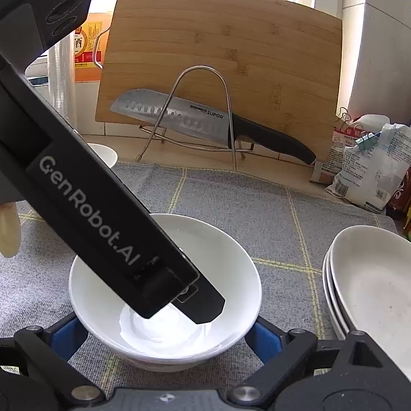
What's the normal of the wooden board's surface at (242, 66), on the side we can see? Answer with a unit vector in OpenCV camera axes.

x=-0.04, y=0.21, z=-0.98

